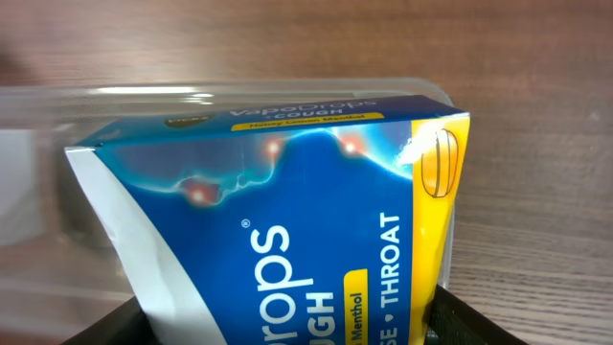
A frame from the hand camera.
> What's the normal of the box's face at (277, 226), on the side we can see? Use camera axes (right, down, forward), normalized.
[0.08, 0.25, -0.96]
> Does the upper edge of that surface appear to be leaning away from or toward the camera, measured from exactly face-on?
toward
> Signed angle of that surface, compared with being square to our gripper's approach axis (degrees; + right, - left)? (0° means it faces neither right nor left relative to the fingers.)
4
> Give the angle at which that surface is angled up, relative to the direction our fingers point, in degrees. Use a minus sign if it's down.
10
